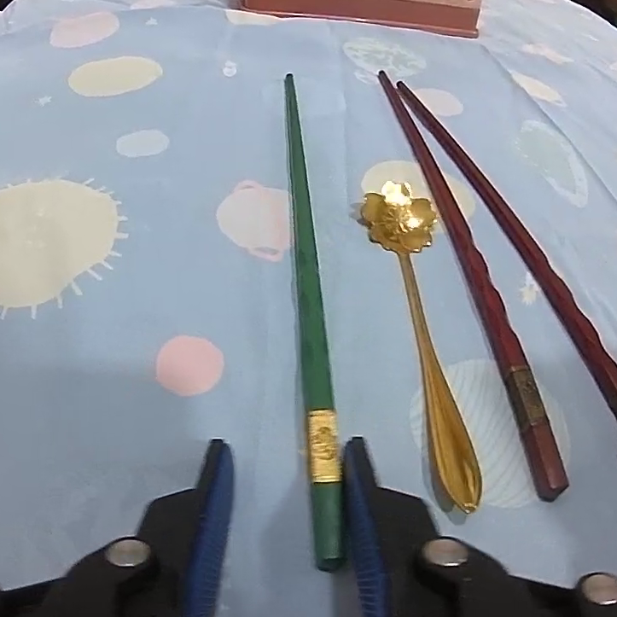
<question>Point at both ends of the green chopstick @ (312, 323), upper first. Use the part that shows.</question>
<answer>(286, 75) and (333, 572)</answer>
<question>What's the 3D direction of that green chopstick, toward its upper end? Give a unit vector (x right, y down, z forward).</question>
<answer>x=-0.07, y=-0.76, z=0.65</answer>
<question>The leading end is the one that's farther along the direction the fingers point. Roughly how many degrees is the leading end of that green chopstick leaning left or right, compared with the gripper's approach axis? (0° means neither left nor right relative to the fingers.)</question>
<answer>3° left</answer>
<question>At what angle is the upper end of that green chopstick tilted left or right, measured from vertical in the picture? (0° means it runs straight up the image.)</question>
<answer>5° left</answer>
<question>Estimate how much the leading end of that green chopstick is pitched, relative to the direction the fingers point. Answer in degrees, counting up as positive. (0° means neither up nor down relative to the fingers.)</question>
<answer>35</answer>
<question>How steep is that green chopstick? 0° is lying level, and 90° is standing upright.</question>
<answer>1°</answer>
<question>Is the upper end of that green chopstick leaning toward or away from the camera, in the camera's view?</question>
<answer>away from the camera</answer>
